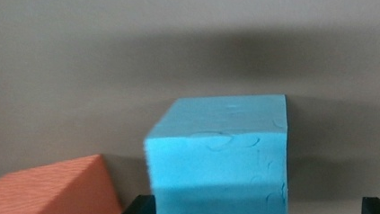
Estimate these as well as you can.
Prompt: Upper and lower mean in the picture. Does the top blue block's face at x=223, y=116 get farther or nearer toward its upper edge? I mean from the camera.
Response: farther

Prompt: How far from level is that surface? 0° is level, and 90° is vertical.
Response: 89 degrees

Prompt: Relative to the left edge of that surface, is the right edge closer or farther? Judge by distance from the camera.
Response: closer

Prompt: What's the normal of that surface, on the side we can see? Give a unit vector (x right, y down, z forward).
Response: x=-0.09, y=-0.95, z=-0.28

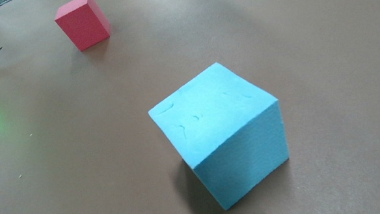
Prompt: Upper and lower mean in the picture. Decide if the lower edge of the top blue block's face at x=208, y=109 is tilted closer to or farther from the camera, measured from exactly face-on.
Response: closer

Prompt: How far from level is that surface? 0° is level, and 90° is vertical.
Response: 1 degree

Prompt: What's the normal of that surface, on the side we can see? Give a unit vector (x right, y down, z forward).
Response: x=-0.38, y=-0.66, z=-0.65

